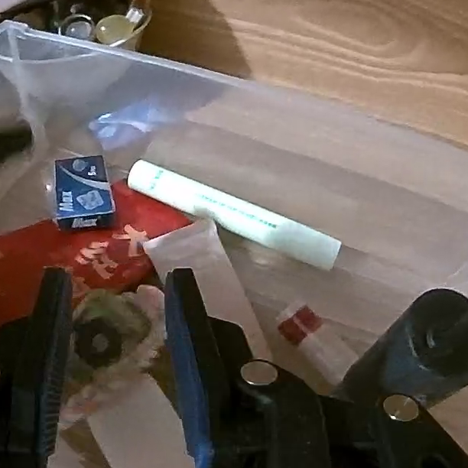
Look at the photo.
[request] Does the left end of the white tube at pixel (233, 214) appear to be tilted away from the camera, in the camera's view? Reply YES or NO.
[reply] YES
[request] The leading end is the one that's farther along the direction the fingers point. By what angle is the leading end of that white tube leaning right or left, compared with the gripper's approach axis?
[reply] 61 degrees left
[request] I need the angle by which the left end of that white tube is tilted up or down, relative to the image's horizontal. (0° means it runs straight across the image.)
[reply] 22 degrees up
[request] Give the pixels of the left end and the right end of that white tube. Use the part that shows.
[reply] (129, 172) and (337, 256)
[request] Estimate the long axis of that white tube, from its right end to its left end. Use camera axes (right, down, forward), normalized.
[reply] [-0.92, -0.38, 0.12]
